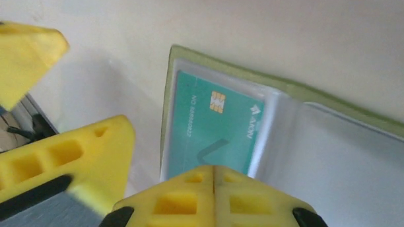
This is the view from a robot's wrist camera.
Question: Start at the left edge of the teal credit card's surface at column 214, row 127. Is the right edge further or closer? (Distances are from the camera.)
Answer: closer

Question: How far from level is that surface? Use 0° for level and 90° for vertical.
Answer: 5°

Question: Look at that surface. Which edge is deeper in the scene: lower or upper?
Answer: lower

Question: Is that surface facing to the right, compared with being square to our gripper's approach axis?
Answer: no

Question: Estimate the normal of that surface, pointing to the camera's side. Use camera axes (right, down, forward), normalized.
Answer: (-0.60, 0.29, -0.75)

